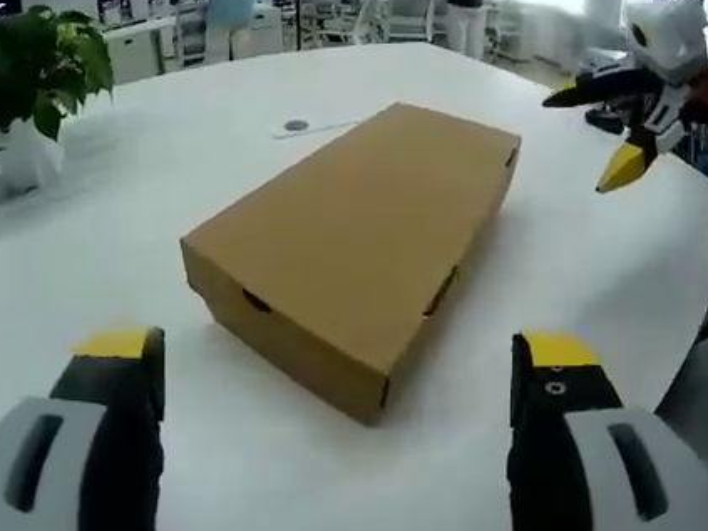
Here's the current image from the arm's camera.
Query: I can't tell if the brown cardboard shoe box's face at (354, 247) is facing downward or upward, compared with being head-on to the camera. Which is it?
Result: up
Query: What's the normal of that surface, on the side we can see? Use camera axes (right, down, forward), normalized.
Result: [0.01, -0.69, -0.73]
